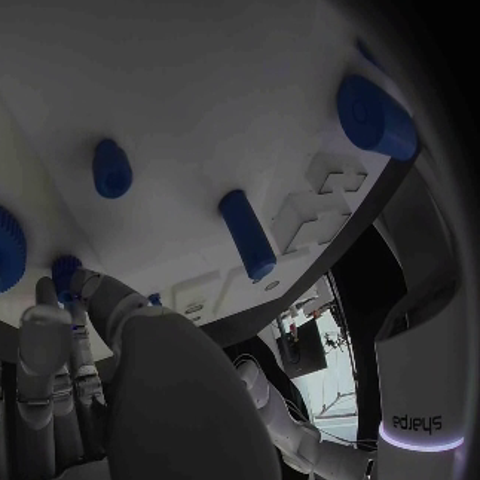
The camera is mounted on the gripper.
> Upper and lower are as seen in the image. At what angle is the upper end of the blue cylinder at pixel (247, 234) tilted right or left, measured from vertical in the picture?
left by 25 degrees
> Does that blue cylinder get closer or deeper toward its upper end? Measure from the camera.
deeper
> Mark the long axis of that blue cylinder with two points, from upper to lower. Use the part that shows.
(227, 193) and (266, 276)
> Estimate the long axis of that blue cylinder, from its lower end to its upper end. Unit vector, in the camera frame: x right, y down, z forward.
(-0.45, -0.81, 0.38)
